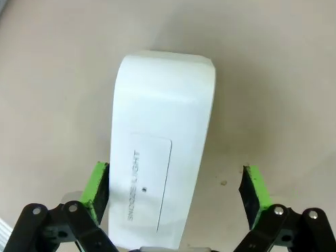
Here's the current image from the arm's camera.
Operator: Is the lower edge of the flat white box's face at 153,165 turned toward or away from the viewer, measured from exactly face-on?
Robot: Away from the viewer.
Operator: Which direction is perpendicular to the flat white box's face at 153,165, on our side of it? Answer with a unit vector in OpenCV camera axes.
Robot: (-0.09, 0.37, -0.93)
